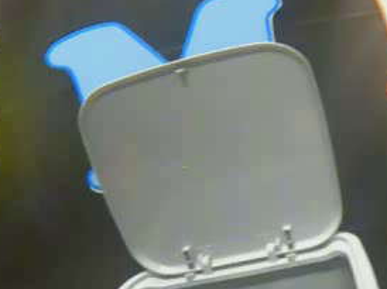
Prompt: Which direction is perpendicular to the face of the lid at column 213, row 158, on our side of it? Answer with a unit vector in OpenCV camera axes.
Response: x=-0.17, y=0.14, z=-0.98

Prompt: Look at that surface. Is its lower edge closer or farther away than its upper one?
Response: Farther away

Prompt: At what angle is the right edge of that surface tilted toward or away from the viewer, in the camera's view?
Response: Toward by 7°

